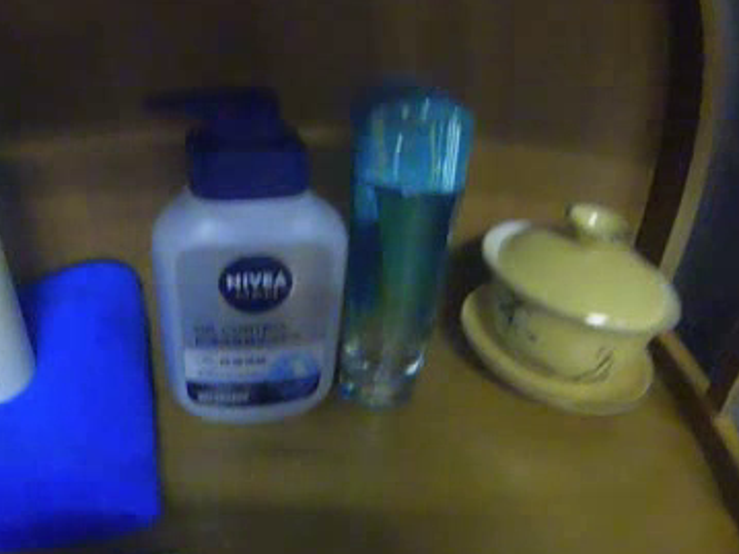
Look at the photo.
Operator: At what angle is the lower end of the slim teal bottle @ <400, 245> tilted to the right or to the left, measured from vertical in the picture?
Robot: to the left by 7°
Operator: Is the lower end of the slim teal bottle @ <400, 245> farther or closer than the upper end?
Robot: farther
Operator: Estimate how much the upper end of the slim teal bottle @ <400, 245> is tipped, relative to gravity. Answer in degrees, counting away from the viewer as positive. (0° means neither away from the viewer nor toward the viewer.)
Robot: -3
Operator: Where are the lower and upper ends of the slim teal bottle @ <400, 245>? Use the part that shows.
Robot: <372, 406> and <410, 85>
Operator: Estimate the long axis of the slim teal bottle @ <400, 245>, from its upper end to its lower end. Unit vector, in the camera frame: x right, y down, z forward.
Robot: (-0.10, 0.79, 0.60)
